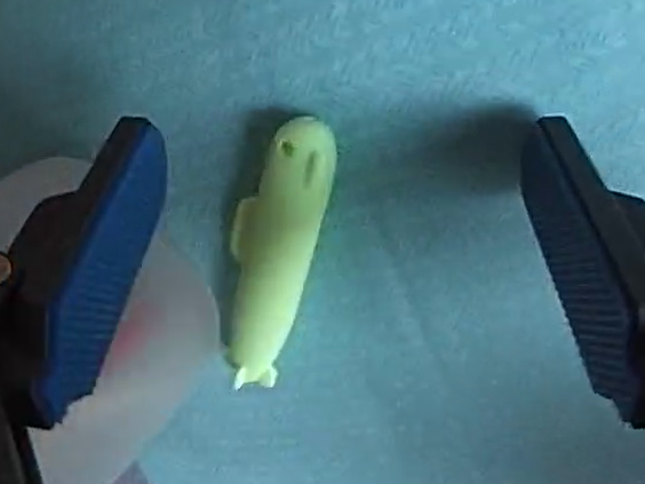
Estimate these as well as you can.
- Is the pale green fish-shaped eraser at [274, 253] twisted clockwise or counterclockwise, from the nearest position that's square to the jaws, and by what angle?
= 13 degrees clockwise
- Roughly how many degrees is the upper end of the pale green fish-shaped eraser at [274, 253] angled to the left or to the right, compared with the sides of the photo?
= 13 degrees to the right
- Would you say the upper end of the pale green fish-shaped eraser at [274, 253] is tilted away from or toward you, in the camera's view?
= toward me
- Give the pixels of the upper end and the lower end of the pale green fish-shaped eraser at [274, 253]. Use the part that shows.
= [306, 114] and [243, 390]
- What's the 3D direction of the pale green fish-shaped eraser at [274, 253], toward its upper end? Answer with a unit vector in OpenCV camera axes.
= [0.21, -0.80, -0.56]
